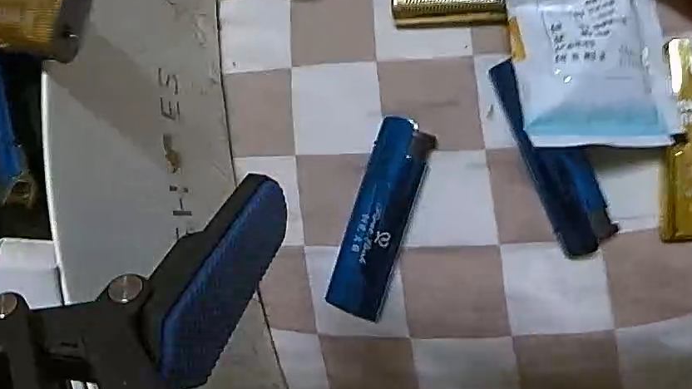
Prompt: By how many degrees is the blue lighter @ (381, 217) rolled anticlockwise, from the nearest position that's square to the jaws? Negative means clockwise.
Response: -20

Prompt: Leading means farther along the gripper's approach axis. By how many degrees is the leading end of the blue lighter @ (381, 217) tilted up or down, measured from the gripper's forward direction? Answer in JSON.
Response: {"direction": "up", "degrees": 58}

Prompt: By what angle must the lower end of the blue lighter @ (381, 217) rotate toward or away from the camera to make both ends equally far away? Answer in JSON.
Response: {"turn": "toward", "degrees": 7}

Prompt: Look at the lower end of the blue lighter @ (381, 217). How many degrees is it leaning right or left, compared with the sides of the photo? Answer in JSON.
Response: {"direction": "left", "degrees": 18}

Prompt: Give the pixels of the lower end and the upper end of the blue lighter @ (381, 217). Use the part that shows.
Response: (350, 315) and (414, 119)

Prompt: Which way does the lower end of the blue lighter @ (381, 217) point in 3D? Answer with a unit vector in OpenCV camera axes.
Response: [-0.32, 0.94, 0.10]

